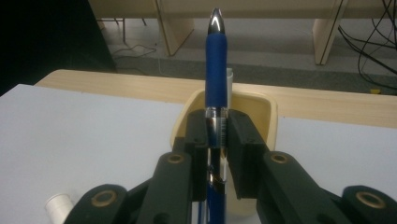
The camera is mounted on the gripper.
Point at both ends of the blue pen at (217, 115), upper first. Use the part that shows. (215, 8) and (218, 223)
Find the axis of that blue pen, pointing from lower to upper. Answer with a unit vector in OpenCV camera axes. (0.00, -1.00, 0.10)
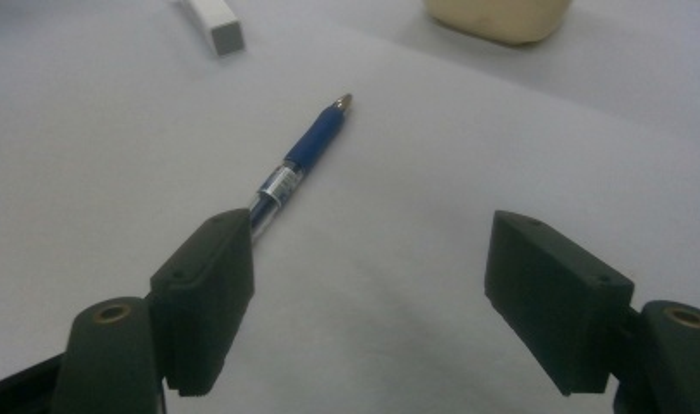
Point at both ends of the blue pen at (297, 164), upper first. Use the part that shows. (350, 95) and (244, 233)
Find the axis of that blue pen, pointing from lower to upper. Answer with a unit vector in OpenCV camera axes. (0.44, -0.73, 0.53)
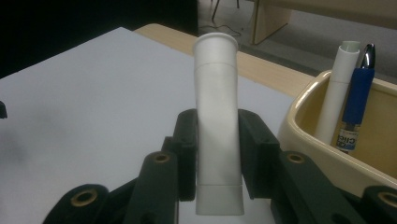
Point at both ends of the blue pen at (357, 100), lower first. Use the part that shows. (343, 151) and (372, 44)
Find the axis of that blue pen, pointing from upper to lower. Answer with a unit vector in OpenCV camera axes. (-0.06, 0.97, 0.24)
